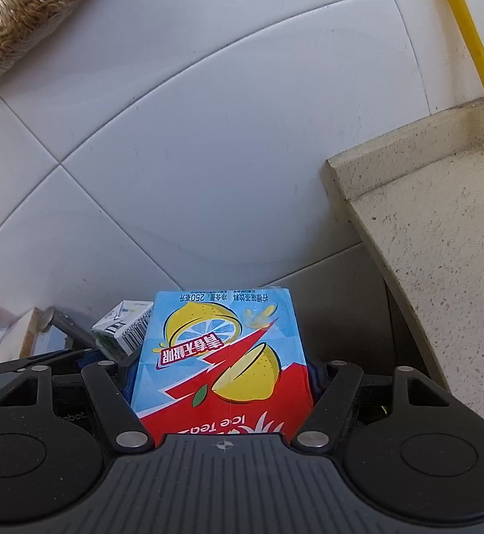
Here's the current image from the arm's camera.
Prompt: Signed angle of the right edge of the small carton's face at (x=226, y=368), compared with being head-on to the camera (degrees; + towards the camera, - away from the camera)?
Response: 4

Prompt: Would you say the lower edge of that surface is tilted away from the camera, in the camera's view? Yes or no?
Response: no

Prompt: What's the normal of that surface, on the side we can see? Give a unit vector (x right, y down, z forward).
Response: (-0.02, -0.75, -0.67)

